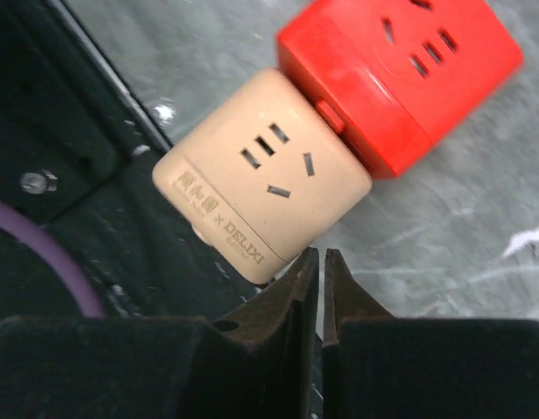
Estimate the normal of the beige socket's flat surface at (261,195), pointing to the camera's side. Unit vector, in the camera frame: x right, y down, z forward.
x=-0.10, y=0.13, z=-0.99
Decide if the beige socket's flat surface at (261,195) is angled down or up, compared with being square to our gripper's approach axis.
up
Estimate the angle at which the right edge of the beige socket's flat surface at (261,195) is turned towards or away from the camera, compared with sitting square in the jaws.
5 degrees away
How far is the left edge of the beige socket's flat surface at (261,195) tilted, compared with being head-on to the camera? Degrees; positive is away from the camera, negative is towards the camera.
7
